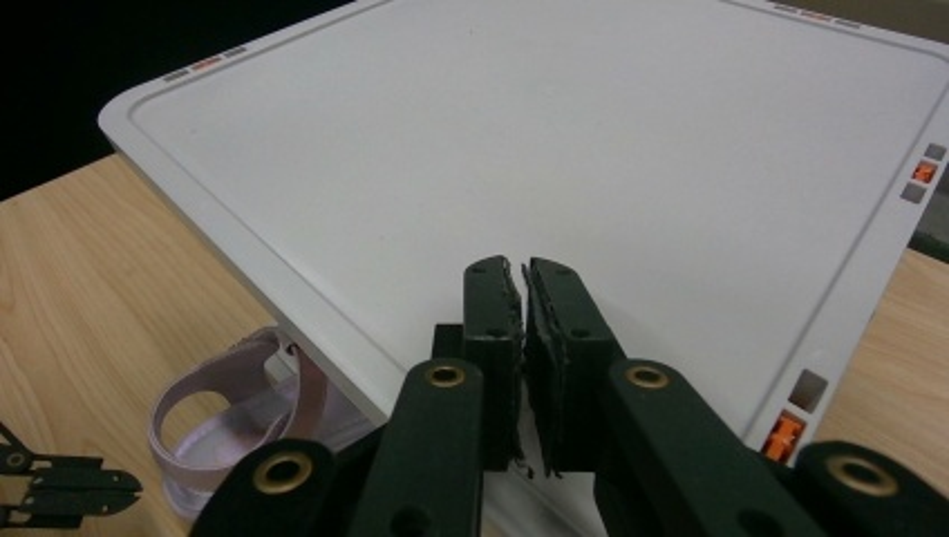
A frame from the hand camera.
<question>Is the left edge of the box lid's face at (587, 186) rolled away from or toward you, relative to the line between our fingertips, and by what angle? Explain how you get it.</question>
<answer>Normal (right, down, forward): [-0.02, -0.67, -0.75]
Line between the fingertips: [1.00, 0.01, 0.01]
Result: 2° away</answer>
